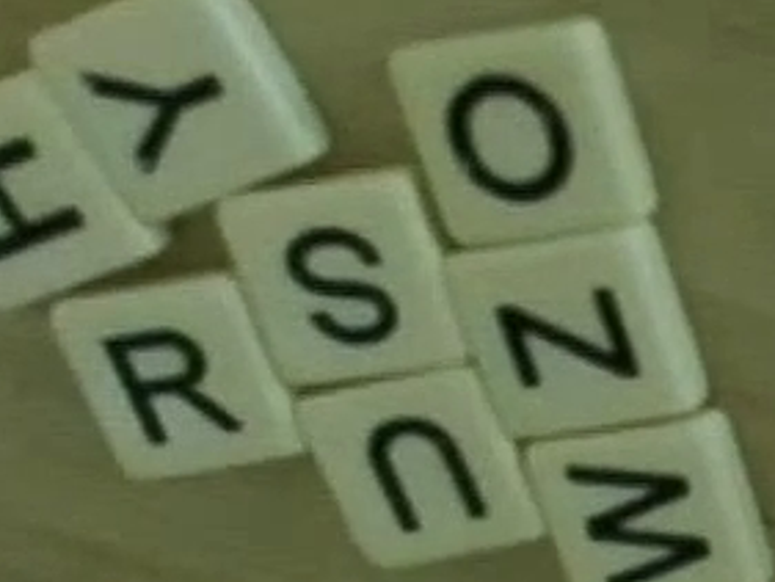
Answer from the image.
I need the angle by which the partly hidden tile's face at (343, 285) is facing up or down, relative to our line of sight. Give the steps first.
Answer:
Normal (right, down, forward): x=-0.46, y=0.37, z=-0.81
Result: 24° down.
